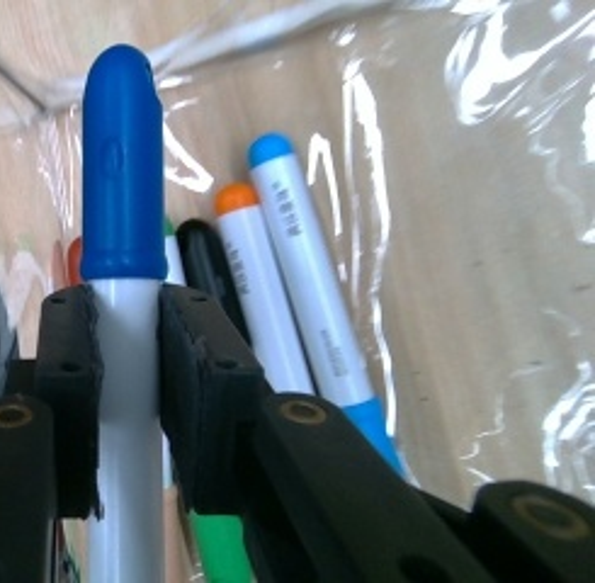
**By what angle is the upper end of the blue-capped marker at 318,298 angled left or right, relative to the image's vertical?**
19° left

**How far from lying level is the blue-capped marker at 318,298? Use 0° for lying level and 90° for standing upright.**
2°

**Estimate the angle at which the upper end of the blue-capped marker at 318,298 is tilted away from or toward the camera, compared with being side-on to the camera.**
2° toward

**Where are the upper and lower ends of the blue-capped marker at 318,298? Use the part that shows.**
261,136 and 380,475

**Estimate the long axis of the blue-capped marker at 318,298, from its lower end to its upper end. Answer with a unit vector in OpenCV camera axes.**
(-0.31, -0.95, -0.01)

